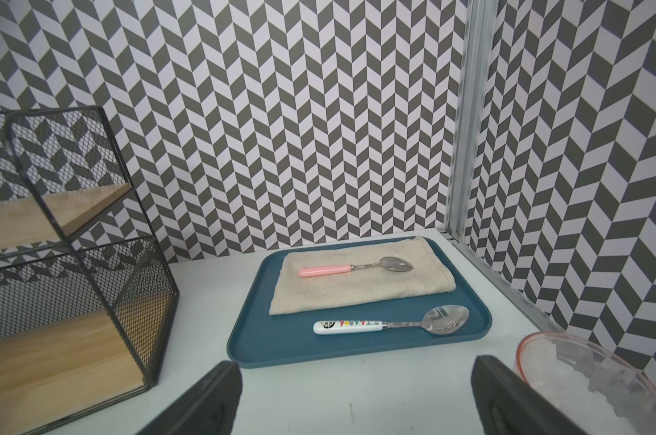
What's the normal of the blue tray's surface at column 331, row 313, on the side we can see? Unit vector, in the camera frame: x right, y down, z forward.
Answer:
[-0.09, -0.92, -0.38]
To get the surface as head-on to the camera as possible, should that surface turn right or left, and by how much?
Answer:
turn it right by 7 degrees
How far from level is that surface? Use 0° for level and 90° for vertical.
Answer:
2 degrees
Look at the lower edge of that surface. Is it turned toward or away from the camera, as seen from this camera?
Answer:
toward the camera
